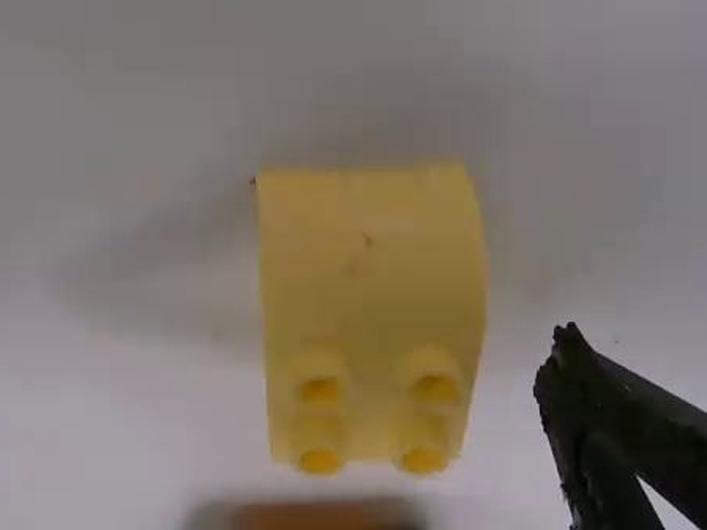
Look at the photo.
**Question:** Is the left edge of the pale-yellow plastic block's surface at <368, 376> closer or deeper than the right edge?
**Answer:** Closer

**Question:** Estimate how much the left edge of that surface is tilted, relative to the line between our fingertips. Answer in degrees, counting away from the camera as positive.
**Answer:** 3

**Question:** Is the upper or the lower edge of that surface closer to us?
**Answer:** The upper edge

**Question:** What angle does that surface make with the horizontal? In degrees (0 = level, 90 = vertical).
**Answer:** 5°

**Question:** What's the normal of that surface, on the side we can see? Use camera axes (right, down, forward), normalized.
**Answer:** x=0.12, y=0.58, z=-0.81

